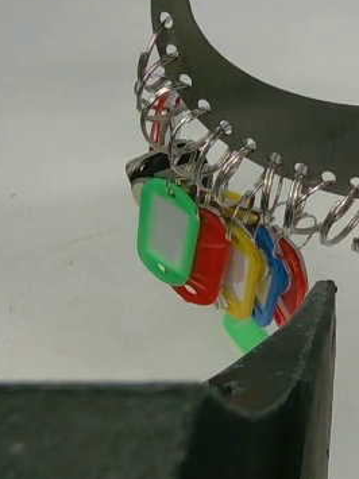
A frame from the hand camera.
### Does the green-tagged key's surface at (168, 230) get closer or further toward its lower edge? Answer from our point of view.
further

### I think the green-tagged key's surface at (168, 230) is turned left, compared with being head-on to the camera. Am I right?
yes

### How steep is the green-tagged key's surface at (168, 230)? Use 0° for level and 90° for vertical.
67 deg

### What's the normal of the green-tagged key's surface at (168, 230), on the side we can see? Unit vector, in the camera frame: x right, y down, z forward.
[-0.61, 0.38, -0.69]

